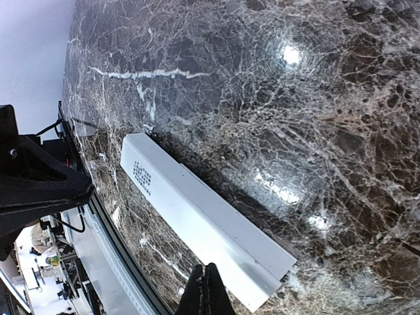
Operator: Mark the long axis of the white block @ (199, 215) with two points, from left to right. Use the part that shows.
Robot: (125, 137) and (278, 288)
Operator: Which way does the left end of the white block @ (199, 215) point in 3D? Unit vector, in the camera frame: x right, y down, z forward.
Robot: (-0.66, -0.51, 0.55)
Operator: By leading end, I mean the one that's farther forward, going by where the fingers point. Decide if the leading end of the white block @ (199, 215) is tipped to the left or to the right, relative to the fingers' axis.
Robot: To the left
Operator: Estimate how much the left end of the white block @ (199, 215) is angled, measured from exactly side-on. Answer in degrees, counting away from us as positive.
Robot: 33
